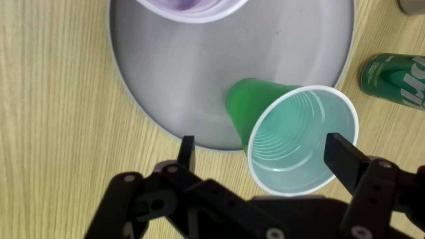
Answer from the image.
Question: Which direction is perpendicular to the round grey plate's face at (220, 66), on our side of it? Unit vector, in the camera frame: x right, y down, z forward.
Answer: (0.21, 0.31, -0.93)

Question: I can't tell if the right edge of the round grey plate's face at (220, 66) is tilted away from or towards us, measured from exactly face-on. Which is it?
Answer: away

